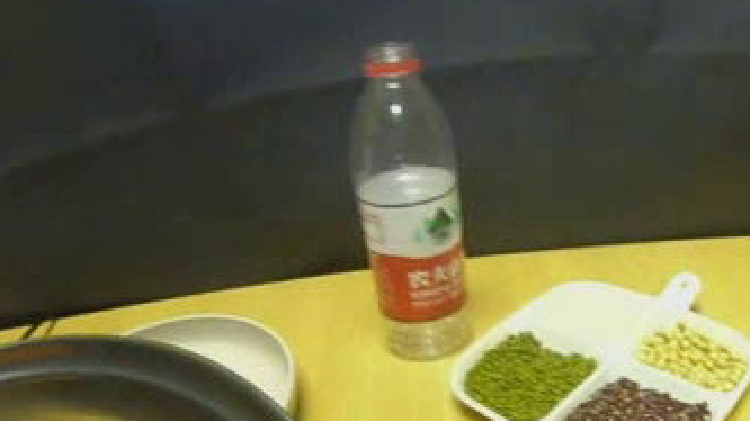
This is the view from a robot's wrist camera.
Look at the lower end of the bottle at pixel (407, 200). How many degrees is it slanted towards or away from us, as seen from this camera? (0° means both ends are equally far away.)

14 degrees away from us

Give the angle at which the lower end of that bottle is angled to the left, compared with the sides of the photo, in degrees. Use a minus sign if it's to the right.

-7

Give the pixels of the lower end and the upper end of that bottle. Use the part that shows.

(426, 359) and (390, 42)

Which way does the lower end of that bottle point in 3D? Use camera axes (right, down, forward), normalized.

x=0.12, y=0.96, z=0.24

